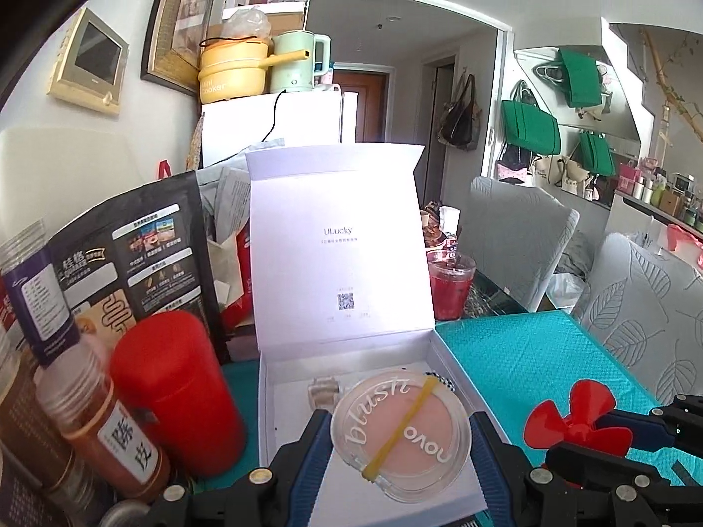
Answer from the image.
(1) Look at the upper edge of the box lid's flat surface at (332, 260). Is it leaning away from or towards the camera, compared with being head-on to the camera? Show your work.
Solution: Normal (right, down, forward): (0.13, -0.24, -0.96)
Result: away from the camera
